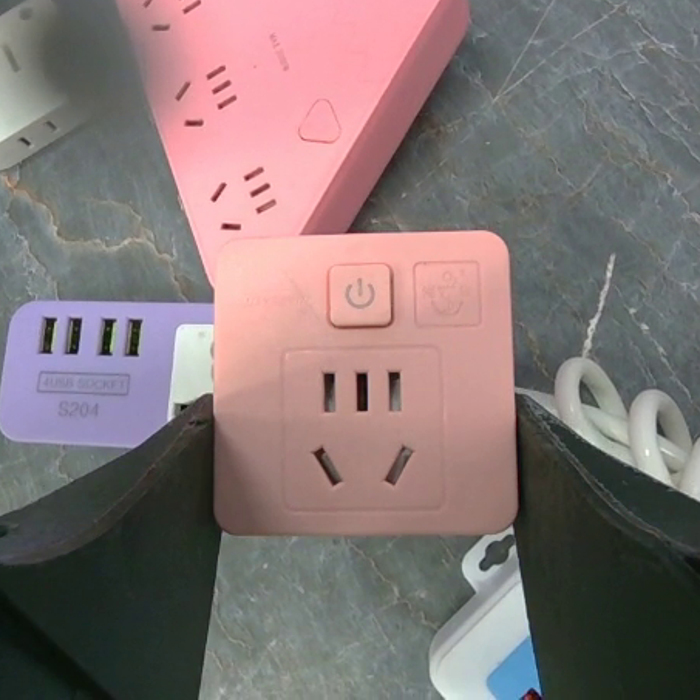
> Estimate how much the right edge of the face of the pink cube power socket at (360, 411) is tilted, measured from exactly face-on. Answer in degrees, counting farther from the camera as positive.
-4
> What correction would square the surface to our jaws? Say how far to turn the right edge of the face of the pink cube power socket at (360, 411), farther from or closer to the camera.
Turn it farther from the camera by 2 degrees
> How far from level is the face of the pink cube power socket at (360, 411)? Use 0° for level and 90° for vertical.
7 degrees
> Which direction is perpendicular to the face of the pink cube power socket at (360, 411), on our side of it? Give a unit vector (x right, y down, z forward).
(-0.08, -0.05, -1.00)
